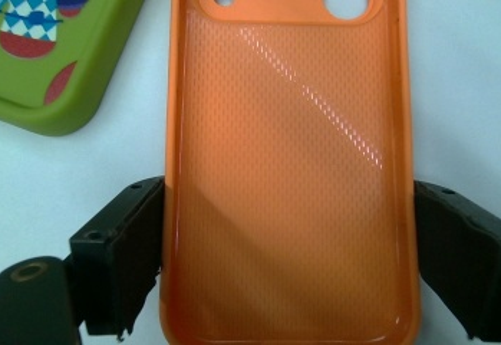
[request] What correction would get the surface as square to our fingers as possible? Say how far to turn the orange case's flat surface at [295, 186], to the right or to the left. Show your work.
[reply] Normal (right, down, forward): [-0.03, -0.12, -0.99]
Fingers: [0.01, -0.31, 0.95]
Result: Turn it 1° right
